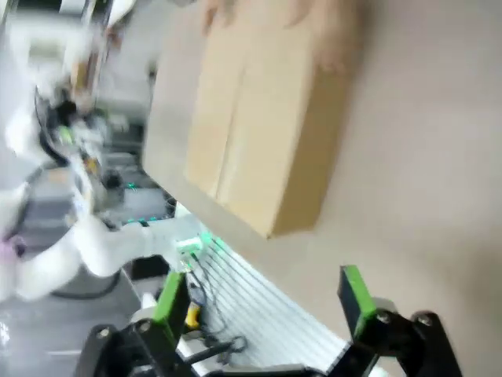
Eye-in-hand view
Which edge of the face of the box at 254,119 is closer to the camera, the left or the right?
right

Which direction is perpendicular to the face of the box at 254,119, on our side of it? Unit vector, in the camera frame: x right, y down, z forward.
x=-0.74, y=0.06, z=-0.67

